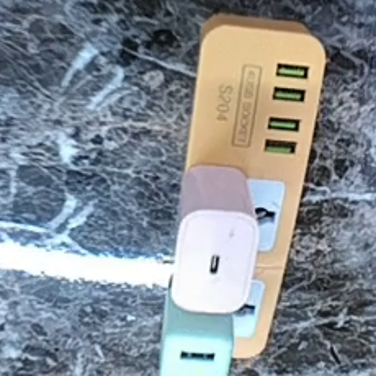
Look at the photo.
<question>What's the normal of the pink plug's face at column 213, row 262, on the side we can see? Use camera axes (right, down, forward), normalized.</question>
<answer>(-0.01, 0.40, -0.92)</answer>
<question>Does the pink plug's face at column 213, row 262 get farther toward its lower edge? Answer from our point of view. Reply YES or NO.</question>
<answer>YES</answer>
